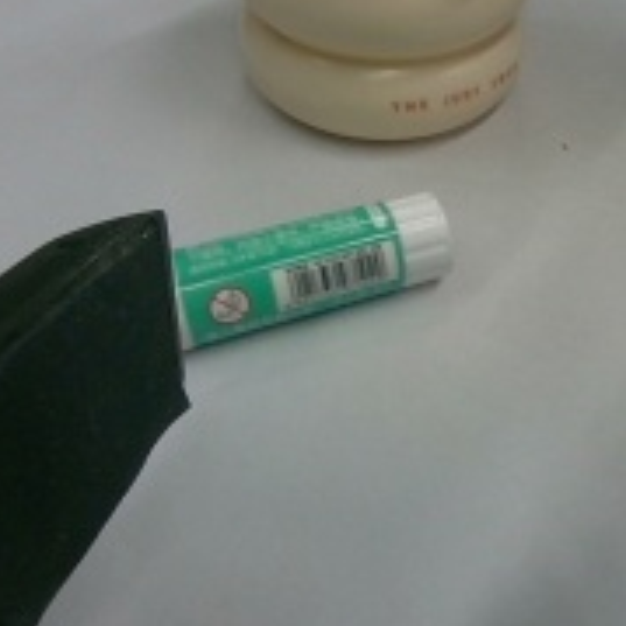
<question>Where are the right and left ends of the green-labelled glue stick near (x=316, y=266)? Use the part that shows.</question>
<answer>(x=449, y=232) and (x=172, y=303)</answer>
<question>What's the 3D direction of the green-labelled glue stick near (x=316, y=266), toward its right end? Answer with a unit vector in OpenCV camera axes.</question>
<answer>(0.96, -0.26, 0.14)</answer>
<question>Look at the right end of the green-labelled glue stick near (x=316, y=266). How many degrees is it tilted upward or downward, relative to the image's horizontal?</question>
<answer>Up by 14°</answer>
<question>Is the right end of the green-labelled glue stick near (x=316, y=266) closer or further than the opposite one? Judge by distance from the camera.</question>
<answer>Further</answer>
